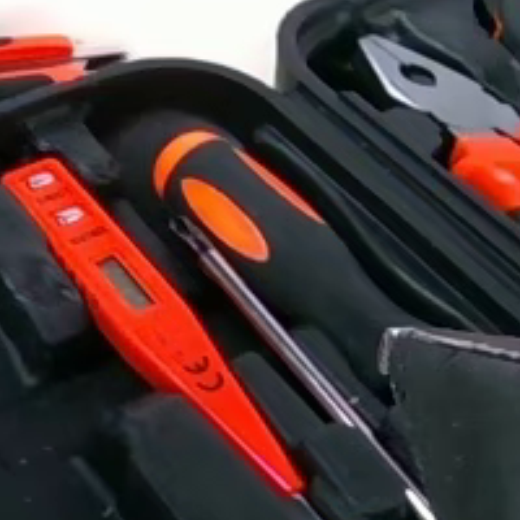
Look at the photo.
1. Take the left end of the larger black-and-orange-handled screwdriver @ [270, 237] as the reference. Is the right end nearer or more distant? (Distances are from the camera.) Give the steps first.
Ends: right [407, 362]; left [138, 118]
Axis, left to right (right, down, forward): (0.66, 0.63, -0.42)
Result: nearer
